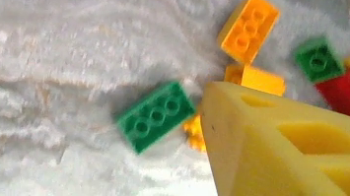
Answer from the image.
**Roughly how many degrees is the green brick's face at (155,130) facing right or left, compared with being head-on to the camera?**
Right by 16°

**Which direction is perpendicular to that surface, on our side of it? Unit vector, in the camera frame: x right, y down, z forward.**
x=0.32, y=-0.02, z=-0.95

